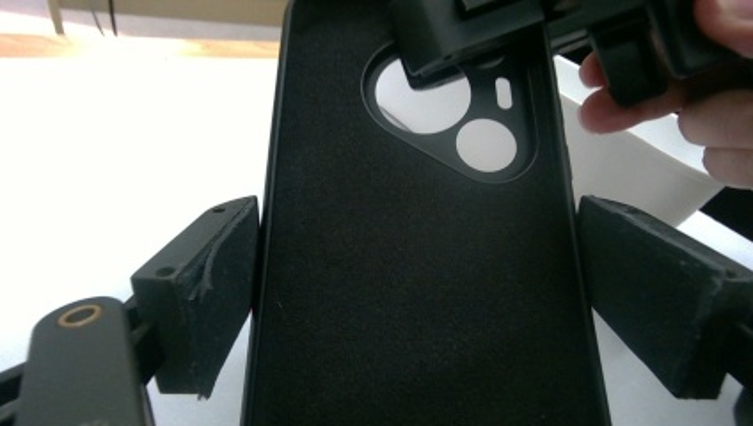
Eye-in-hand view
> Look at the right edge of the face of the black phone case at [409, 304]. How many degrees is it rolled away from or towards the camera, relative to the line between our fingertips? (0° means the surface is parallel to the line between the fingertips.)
0°
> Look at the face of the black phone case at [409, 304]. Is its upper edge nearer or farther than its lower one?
Farther
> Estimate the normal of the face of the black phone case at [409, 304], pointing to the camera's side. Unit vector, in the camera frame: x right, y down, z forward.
[0.00, -0.38, -0.93]
